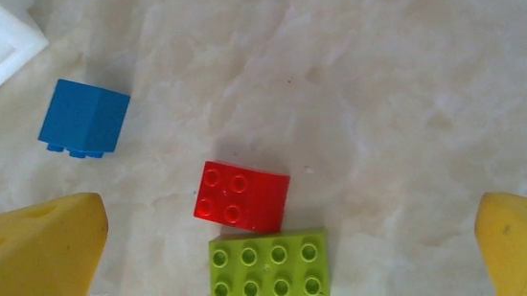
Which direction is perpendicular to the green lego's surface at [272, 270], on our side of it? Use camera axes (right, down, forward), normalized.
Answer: [-0.22, -0.09, -0.97]
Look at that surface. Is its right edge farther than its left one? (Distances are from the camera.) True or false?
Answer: false
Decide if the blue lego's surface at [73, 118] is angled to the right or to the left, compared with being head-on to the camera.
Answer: to the left
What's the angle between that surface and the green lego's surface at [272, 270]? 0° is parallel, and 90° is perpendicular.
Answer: 3°
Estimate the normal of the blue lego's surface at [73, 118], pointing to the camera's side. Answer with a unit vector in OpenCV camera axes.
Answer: [-0.20, -0.04, -0.98]
